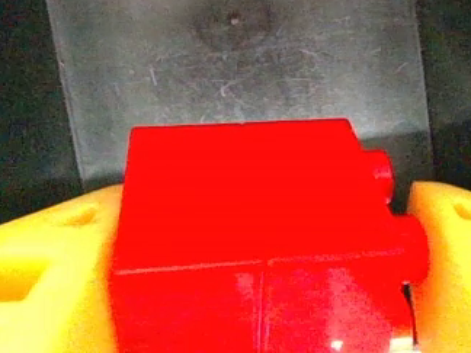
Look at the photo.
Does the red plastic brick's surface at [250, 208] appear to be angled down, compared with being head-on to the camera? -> Nope
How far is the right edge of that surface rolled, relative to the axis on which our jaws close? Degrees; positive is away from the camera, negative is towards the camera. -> 2
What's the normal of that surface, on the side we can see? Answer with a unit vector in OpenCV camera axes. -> x=-0.02, y=-0.77, z=-0.64
